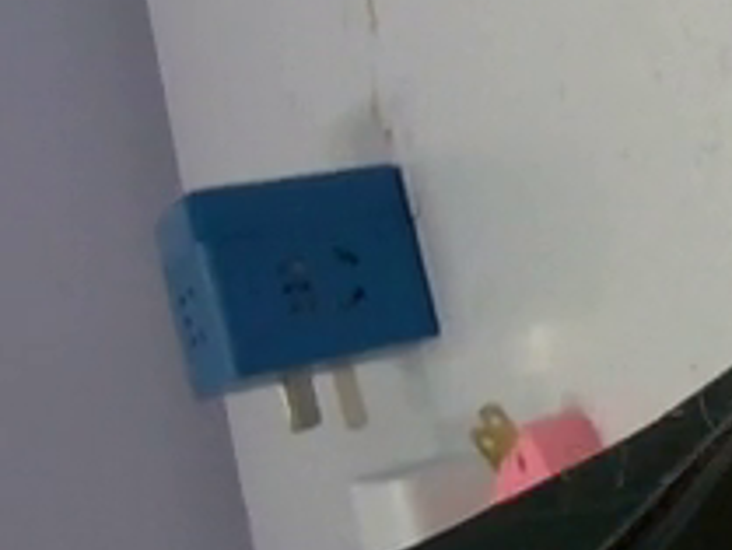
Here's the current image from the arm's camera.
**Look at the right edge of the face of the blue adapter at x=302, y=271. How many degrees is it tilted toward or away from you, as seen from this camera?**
away from me by 11 degrees

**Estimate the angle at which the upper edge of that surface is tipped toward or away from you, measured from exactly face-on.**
away from me by 7 degrees

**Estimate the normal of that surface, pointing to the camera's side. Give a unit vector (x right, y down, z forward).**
(0.23, -0.11, -0.97)

